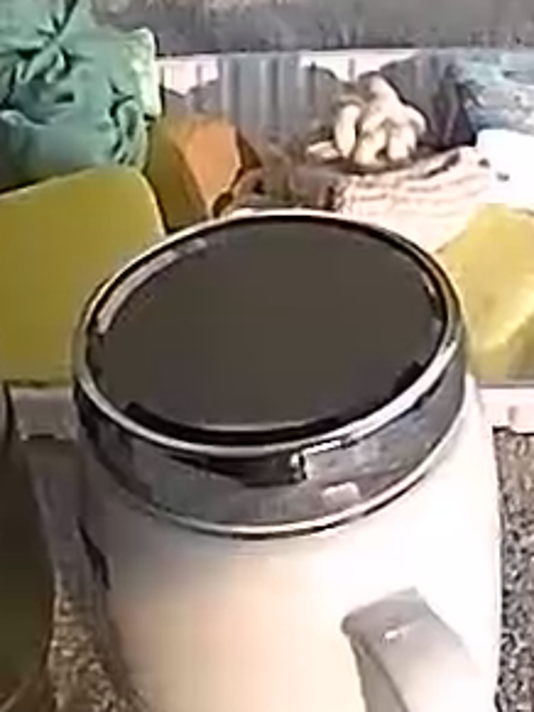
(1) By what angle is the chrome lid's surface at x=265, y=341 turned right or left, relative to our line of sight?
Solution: left by 8°
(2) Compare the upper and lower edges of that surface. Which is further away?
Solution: upper
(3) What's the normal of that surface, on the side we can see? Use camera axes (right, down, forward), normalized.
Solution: x=-0.09, y=-0.76, z=-0.65
